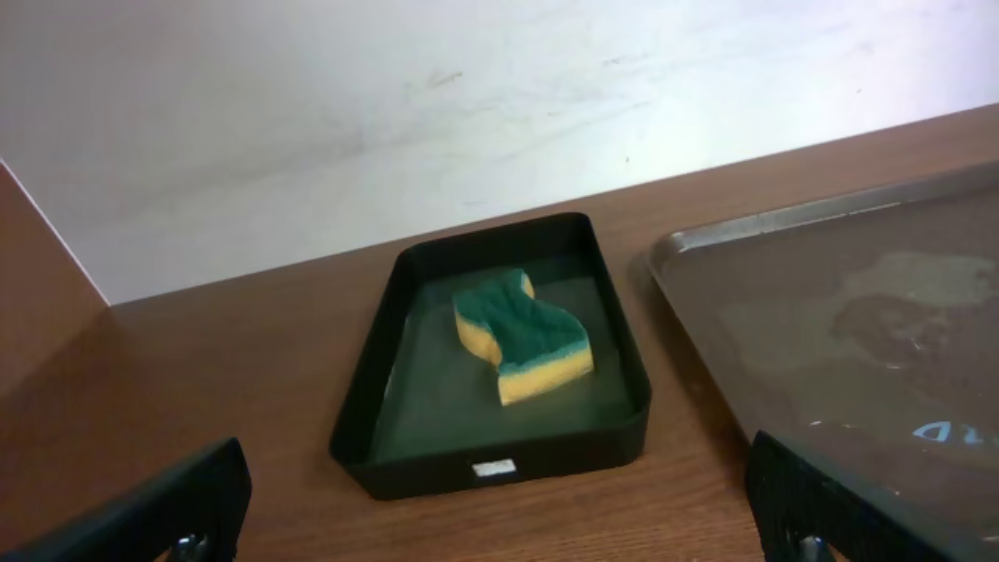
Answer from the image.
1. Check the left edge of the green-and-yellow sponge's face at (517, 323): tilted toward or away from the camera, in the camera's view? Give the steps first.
Normal (right, down, forward): x=-0.25, y=-0.80, z=-0.54
Result: Away.
